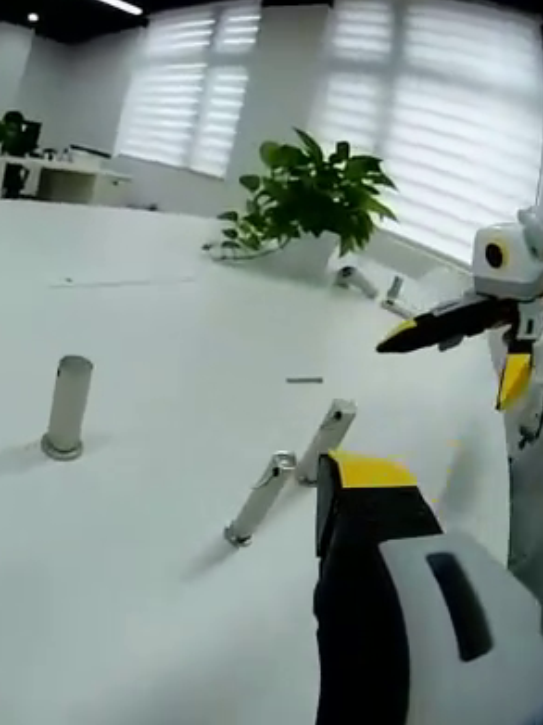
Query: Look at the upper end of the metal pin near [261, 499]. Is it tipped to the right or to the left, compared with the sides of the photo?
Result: right
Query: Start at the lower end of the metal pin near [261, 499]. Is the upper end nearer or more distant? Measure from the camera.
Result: nearer
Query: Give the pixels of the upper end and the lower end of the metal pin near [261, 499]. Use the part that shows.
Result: [288, 452] and [231, 544]
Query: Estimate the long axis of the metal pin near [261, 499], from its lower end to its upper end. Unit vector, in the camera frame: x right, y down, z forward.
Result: (0.32, -0.86, -0.41)
